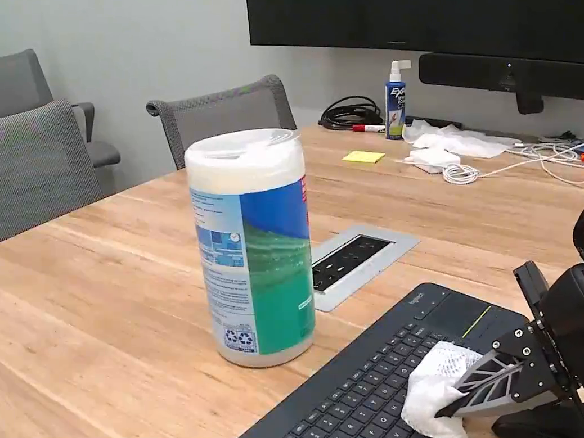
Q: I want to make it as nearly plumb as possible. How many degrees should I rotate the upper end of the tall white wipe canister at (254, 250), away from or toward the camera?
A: Turn it 1 degree toward the camera
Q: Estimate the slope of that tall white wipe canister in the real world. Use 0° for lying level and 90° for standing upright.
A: 89 degrees
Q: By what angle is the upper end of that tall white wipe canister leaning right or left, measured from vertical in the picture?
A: 6 degrees left
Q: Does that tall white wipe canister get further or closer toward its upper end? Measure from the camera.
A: Closer
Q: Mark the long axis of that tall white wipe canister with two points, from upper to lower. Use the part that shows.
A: (242, 130) and (267, 366)
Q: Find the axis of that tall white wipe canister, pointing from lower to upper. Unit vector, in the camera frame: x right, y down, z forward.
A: x=-0.06, y=-0.94, z=-0.35
